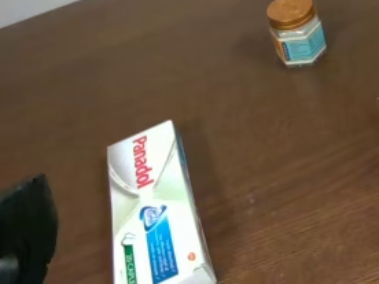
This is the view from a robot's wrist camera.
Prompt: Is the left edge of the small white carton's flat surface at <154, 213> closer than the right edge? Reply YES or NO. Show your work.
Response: Normal (right, down, forward): x=-0.37, y=-0.64, z=-0.68
Result: NO

